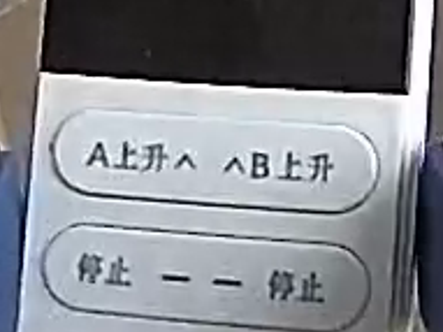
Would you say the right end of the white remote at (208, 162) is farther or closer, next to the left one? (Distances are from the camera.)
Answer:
closer
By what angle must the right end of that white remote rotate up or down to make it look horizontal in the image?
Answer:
turn it 4 deg up
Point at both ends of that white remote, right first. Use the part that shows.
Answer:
(380, 172) and (36, 149)
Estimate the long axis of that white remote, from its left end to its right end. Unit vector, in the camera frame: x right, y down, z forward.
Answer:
[0.98, 0.07, -0.16]
